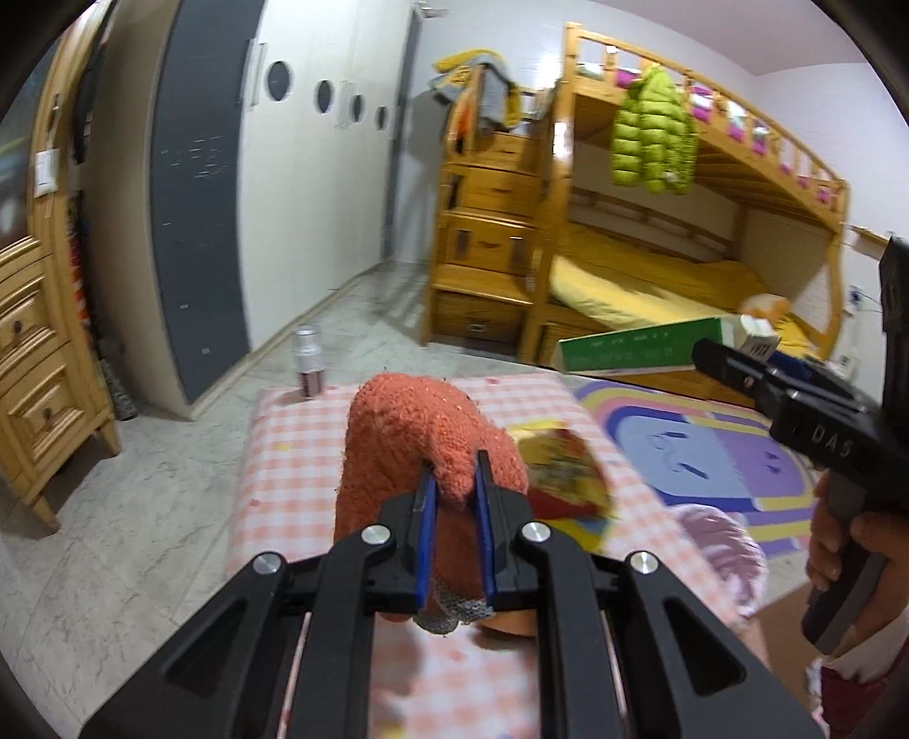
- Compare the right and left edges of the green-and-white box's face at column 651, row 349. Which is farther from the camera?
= Left
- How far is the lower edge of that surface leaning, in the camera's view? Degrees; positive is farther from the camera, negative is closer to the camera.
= 4
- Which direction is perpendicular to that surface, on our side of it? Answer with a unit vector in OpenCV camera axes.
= [-0.91, 0.11, -0.39]
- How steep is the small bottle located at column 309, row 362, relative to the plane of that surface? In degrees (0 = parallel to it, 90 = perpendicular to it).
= 0°
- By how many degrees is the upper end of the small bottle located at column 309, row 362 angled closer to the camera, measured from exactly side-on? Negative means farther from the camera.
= 21
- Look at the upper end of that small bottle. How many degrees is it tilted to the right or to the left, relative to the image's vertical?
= Left by 6°
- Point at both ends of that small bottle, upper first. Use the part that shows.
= column 305, row 325 and column 313, row 398
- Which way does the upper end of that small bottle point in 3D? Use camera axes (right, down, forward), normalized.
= [0.05, -0.92, -0.38]
